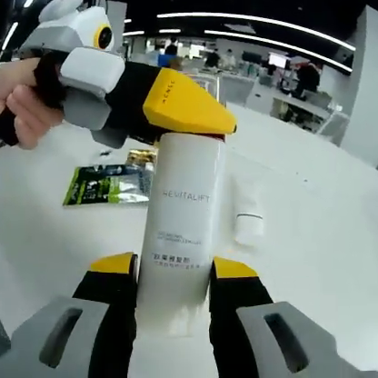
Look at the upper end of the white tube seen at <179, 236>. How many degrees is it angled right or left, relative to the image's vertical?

right by 9°

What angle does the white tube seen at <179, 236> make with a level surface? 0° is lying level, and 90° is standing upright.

45°

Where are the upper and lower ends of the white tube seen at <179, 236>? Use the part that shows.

<194, 134> and <162, 336>

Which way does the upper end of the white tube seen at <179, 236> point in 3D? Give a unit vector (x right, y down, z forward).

[0.14, -0.98, 0.12]

